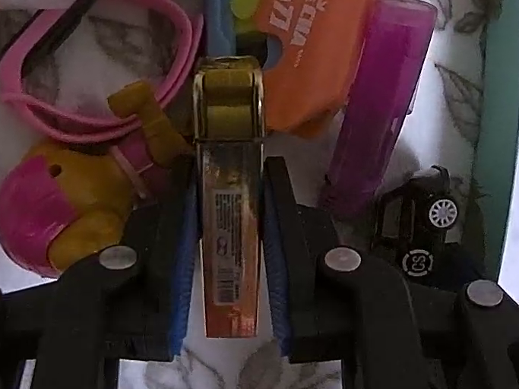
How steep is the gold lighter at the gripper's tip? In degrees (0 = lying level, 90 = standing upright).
21 deg
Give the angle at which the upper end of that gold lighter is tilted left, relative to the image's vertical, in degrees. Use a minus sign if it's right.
0
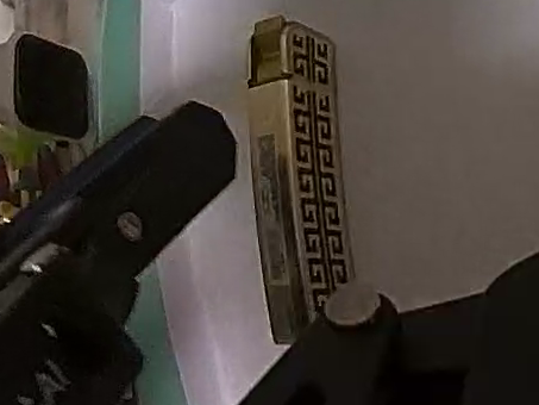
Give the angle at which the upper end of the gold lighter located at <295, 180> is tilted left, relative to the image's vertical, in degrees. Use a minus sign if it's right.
4
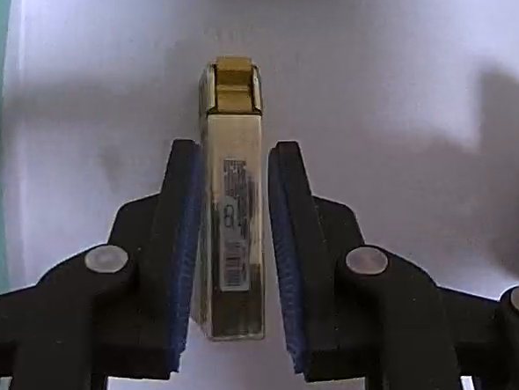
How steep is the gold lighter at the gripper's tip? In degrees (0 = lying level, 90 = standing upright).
0 deg
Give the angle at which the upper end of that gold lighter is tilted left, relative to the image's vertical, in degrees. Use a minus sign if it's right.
0
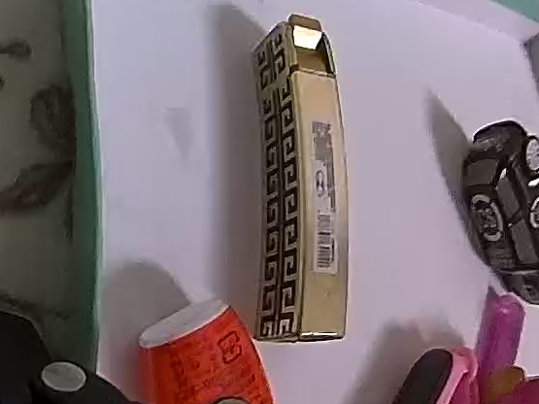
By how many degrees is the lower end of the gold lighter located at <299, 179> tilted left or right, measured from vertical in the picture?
left by 1 deg
